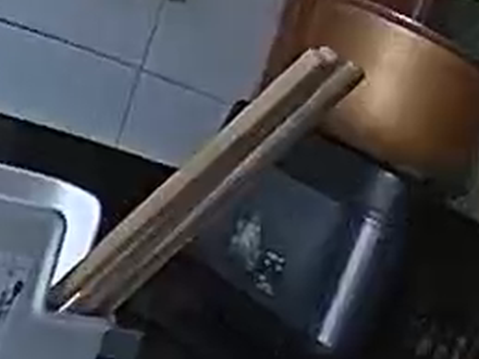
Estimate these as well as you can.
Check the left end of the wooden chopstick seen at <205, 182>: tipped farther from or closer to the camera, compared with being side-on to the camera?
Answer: Farther from the camera.
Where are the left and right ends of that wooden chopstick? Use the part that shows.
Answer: <61, 316> and <346, 52>
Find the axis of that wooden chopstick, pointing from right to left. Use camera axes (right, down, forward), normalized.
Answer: x=-0.71, y=0.64, z=0.29
